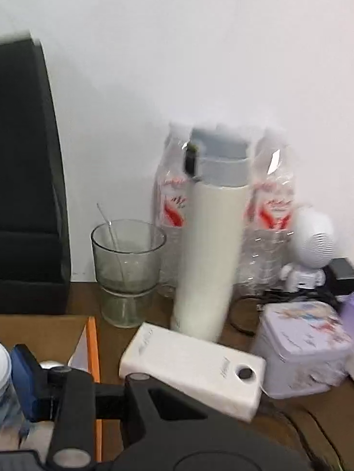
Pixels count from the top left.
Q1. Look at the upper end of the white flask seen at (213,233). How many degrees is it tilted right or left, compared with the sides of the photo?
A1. right by 7°

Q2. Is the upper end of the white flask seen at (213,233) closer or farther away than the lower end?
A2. closer

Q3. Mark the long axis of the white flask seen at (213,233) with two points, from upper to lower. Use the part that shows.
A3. (219,128) and (193,337)

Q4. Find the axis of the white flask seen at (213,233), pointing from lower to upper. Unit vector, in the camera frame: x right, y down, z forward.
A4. (0.09, -0.90, -0.43)

